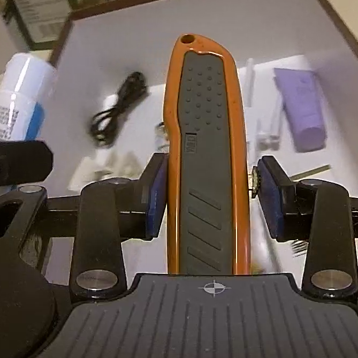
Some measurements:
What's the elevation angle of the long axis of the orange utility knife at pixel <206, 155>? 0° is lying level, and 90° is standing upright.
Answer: 10 degrees
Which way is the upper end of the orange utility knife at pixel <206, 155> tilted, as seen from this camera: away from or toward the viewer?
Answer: Away
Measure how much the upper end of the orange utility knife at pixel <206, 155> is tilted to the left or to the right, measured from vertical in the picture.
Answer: Left by 3 degrees
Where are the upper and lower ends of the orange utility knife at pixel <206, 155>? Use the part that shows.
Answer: <200, 33> and <213, 276>
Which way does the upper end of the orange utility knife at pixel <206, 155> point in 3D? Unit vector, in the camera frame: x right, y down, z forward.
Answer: [-0.01, -0.90, 0.44]
